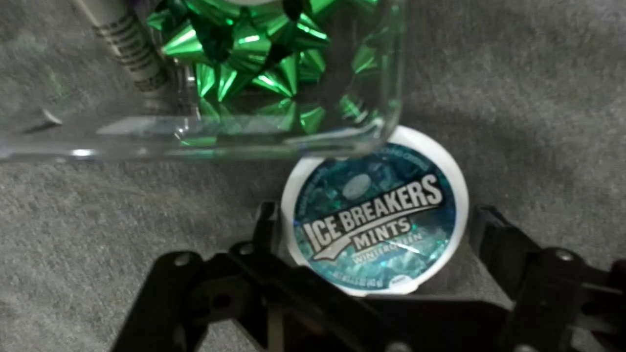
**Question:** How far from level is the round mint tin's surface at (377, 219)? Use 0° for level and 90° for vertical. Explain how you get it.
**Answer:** Normal (right, down, forward): (-0.06, 0.24, -0.97)
Up: (-0.03, 0.31, -0.95)
Result: 5 degrees

